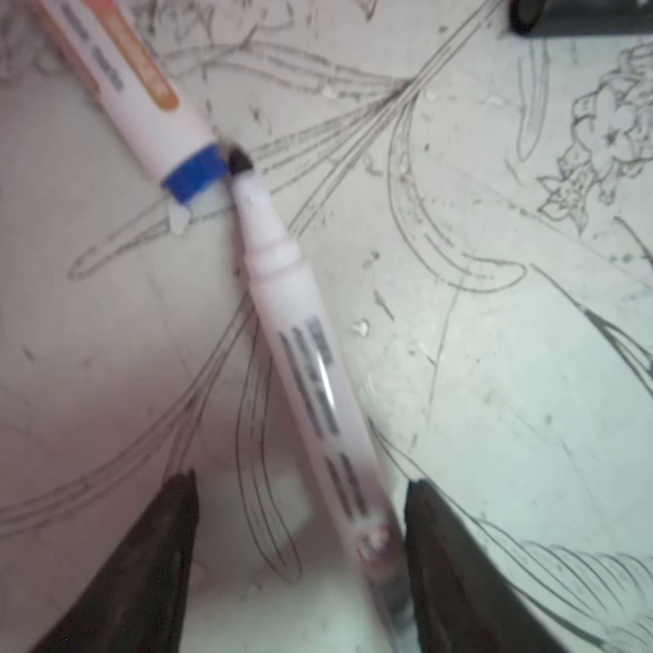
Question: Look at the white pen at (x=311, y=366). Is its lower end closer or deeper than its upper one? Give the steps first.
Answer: Ends: lower (x=408, y=645); upper (x=233, y=148)
Axis, upper to lower (right, down, forward): [0.34, 0.92, 0.21]
Result: Deeper.

